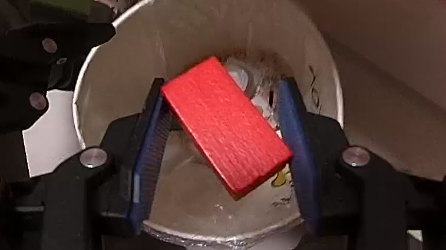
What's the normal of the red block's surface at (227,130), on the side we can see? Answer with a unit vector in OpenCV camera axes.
(-0.05, -0.31, -0.95)

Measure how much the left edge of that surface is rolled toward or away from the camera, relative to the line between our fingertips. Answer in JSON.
{"direction": "away", "degrees": 3}

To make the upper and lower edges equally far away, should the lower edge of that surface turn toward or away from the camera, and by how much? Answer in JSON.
{"turn": "away", "degrees": 17}

